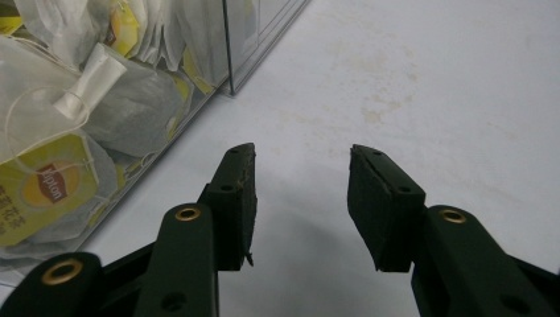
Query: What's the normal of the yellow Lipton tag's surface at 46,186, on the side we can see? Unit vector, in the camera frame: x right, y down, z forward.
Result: (0.88, 0.38, -0.28)
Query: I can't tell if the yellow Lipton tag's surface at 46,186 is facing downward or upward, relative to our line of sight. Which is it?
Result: Downward
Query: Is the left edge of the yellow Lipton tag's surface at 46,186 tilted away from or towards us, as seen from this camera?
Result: Towards us
